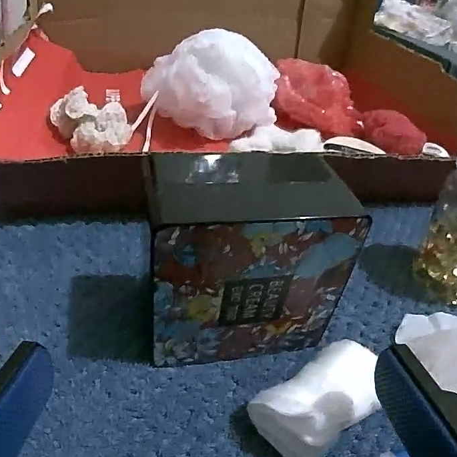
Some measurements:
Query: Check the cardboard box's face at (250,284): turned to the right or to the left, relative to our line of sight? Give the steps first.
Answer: Normal (right, down, forward): (0.24, 0.60, -0.76)
Result: To the right
